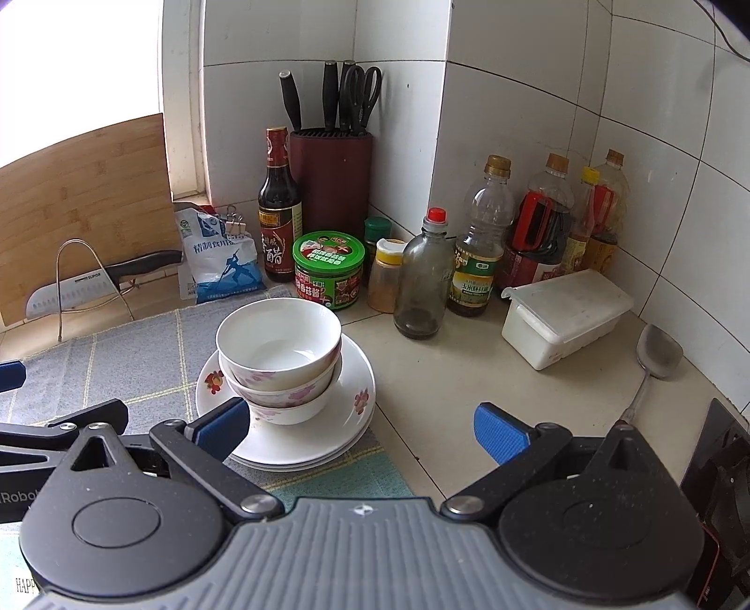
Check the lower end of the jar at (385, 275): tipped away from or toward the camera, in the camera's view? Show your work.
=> Ends: lower (379, 312); upper (390, 238)
Axis, upper to lower (right, down, forward): x=-0.12, y=0.85, z=0.51
Result: Away from the camera
